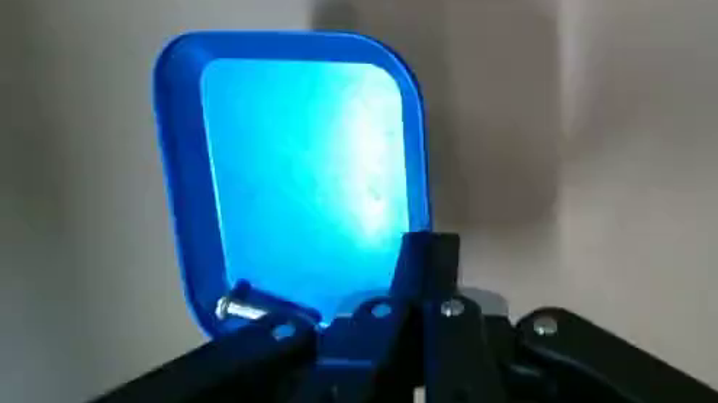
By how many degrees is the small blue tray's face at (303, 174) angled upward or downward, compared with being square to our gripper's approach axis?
4 degrees downward

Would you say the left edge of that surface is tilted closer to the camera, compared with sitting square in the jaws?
No

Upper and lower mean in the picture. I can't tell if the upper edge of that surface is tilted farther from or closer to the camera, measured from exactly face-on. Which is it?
Closer to the camera

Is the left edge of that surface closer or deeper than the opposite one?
Deeper

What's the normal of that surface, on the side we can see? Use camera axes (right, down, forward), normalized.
(-0.36, 0.41, -0.84)

